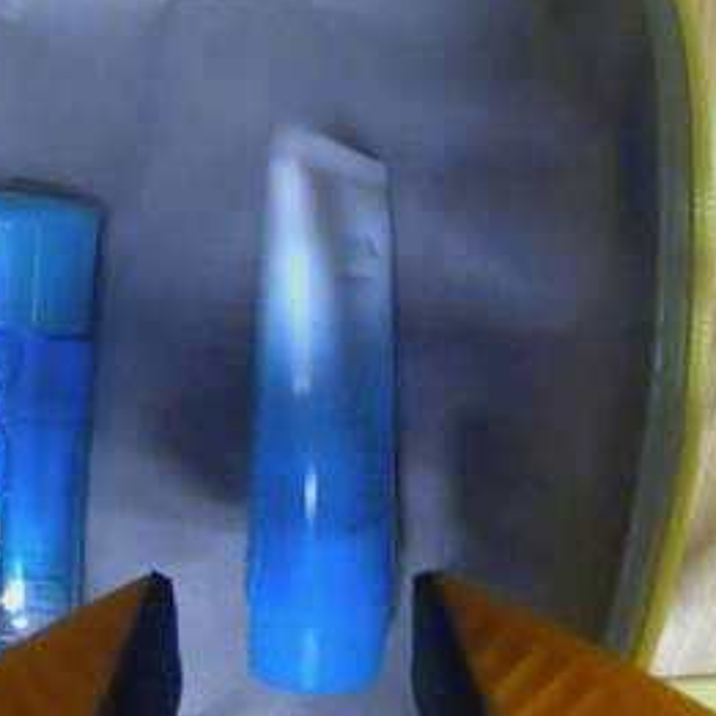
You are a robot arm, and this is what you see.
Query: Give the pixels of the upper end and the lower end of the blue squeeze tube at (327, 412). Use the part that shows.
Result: (325, 127) and (324, 695)
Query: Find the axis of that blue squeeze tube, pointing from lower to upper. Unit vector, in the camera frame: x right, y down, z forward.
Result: (-0.01, -0.99, 0.11)
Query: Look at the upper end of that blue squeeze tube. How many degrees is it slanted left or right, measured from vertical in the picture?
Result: 0°
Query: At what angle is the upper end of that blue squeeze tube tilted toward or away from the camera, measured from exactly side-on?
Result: away by 3°
